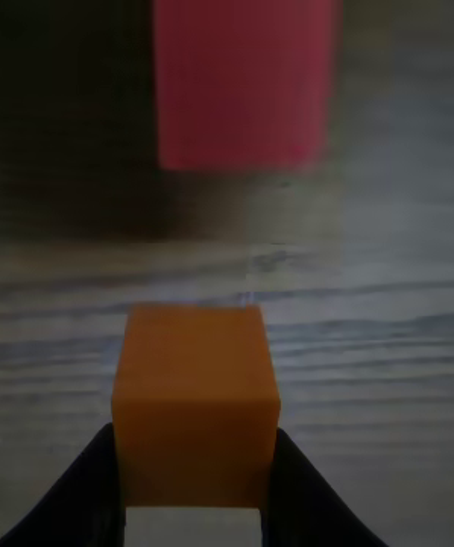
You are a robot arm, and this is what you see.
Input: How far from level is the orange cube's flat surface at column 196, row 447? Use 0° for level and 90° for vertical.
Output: 4°
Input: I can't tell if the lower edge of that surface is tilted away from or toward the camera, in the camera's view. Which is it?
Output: away
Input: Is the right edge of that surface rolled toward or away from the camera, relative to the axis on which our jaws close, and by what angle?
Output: 1° away
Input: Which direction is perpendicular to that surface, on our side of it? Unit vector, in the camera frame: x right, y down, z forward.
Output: [0.03, 0.38, -0.93]
